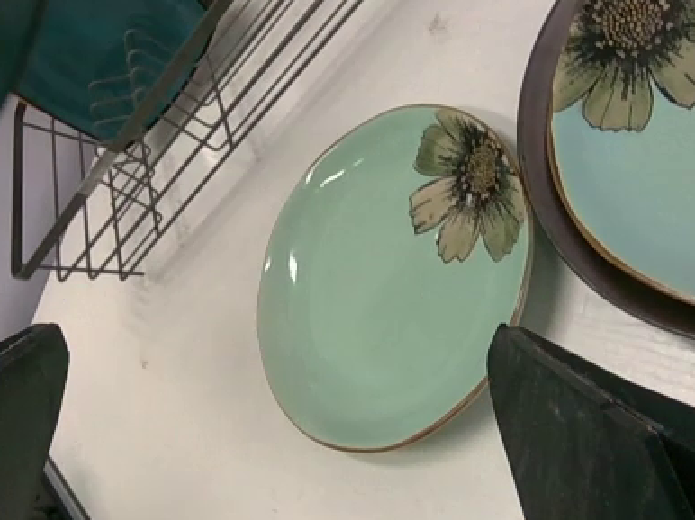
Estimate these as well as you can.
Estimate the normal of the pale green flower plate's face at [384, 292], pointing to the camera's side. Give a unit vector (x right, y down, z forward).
(-0.72, -0.26, -0.65)

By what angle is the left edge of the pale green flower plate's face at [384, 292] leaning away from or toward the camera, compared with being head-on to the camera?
away by 44 degrees

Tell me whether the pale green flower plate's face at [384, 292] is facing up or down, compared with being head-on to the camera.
up

